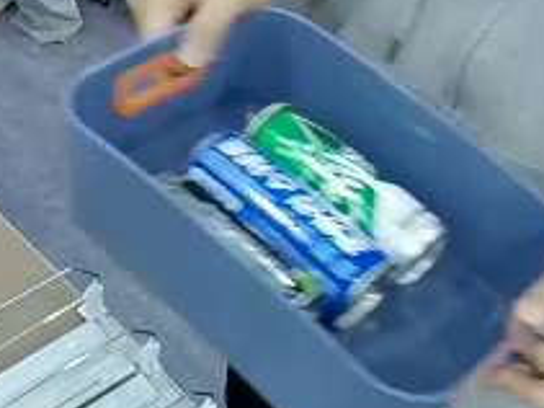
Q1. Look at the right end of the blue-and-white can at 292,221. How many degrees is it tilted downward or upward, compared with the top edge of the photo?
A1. 40 degrees down

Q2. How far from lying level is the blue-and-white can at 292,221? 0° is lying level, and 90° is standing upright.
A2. 1 degree

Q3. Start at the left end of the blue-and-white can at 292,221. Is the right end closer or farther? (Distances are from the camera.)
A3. closer

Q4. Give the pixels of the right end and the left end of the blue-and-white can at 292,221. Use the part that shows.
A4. 383,299 and 199,146

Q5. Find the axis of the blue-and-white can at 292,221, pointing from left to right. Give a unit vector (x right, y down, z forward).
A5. (0.71, 0.59, -0.38)

